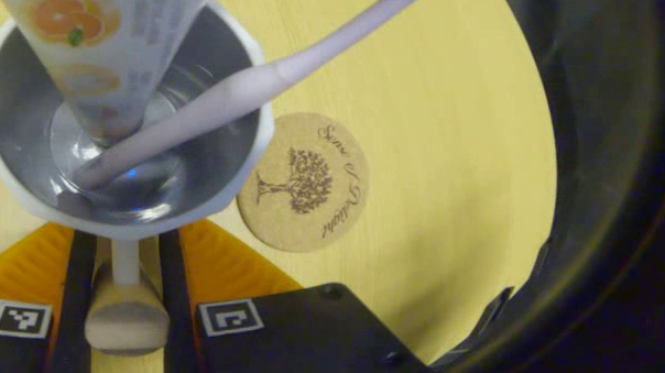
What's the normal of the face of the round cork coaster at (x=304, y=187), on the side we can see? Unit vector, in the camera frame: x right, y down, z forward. [0.61, -0.04, -0.79]
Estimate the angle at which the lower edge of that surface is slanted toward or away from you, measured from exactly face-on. toward by 2°
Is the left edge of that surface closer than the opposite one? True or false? true
